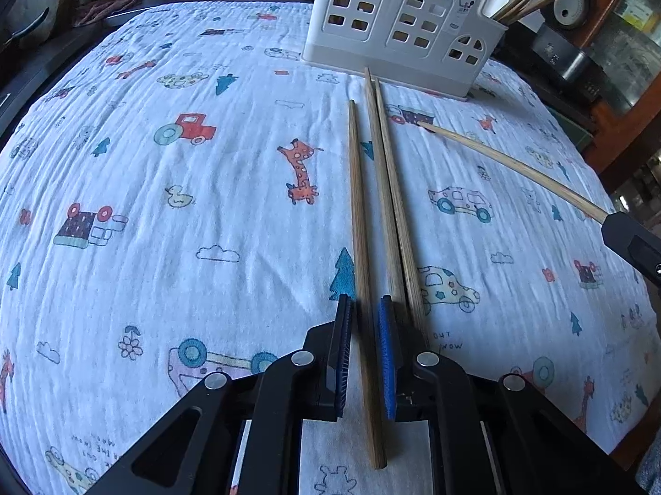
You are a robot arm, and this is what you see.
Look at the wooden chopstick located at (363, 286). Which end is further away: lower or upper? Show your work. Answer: Ends: upper (351, 100); lower (376, 469)
Axis, lower to upper (right, down, forward): (-0.01, -0.89, 0.45)
Result: Upper.
